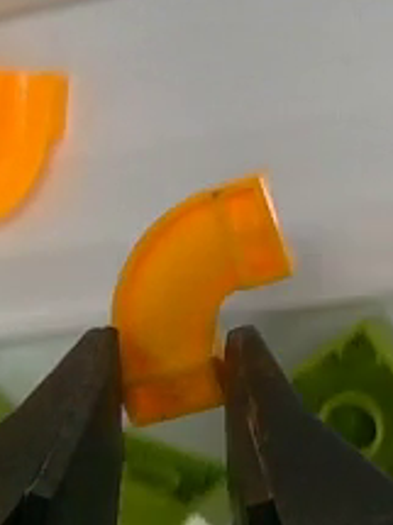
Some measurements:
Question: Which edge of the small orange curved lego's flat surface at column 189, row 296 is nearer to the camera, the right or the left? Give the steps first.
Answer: Normal (right, down, forward): (-0.15, 0.03, -0.99)
Result: the right edge

